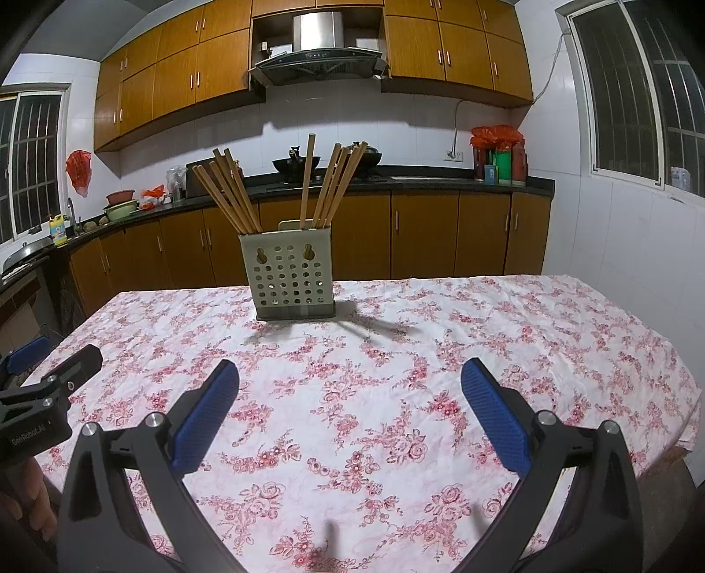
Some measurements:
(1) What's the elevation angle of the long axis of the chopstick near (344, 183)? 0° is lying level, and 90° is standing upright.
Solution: 60 degrees.
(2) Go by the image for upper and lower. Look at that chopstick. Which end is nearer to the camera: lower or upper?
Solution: The upper end.
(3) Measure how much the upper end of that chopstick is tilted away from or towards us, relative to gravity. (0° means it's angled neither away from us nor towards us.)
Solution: 20 degrees towards us.
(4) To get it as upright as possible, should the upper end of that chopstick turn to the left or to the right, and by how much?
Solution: Turn it 24 degrees to the left.
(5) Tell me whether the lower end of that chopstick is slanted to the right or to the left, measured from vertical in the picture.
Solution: To the left.
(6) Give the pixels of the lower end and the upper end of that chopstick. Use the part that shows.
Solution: (326, 227) and (363, 140)
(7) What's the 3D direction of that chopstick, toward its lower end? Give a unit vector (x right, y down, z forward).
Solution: (-0.37, 0.67, 0.64)
